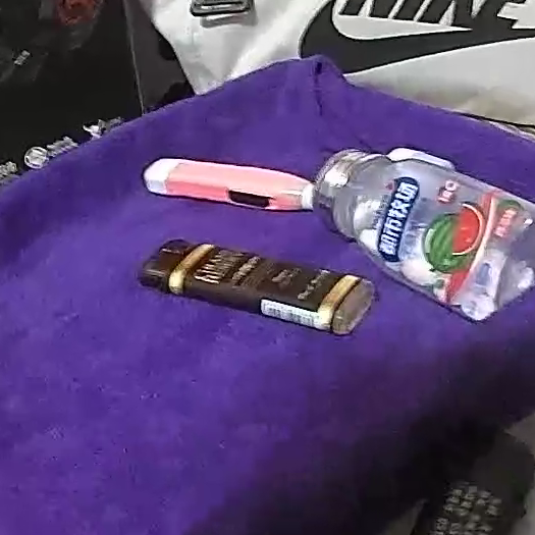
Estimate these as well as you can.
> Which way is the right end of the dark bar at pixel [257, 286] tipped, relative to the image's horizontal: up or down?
down
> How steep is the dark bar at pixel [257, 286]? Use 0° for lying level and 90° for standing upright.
0°
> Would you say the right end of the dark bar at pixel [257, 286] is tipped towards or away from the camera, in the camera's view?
towards
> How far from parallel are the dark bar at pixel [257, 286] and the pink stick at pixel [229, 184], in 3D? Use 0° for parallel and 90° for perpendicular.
3°
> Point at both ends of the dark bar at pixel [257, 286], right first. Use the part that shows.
[370, 315] and [143, 261]
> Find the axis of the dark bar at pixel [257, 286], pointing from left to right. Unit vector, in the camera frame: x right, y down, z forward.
[0.84, 0.21, -0.49]
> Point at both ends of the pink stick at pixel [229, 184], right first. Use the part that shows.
[314, 199] and [143, 173]
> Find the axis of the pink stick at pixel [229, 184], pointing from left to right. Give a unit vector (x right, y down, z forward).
[0.87, 0.22, -0.45]
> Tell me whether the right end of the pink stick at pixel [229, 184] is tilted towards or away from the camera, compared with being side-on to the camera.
towards
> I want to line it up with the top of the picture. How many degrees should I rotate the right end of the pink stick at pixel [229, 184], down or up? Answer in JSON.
{"turn": "up", "degrees": 8}
